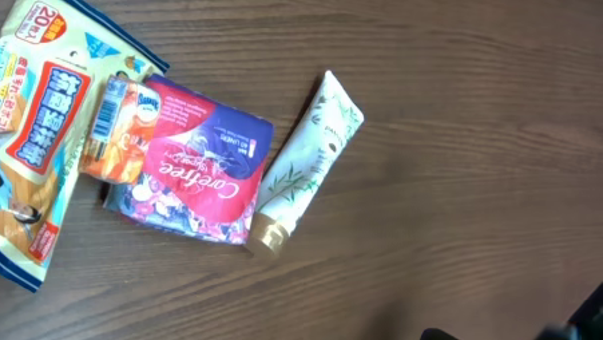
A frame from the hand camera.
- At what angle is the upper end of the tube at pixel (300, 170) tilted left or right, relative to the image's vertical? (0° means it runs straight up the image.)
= 30° right
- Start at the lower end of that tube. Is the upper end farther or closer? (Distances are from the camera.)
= Farther
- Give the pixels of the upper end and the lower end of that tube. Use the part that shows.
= (352, 81) and (251, 252)
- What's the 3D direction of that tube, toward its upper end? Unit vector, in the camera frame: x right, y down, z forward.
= x=0.42, y=-0.75, z=0.51
